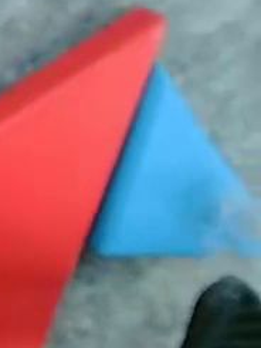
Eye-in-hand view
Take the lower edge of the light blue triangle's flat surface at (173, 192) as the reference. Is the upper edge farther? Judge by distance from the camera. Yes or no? No.
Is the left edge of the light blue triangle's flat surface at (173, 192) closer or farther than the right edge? Closer.
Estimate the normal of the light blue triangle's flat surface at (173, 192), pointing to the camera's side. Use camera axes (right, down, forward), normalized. (0.40, 0.52, -0.76)
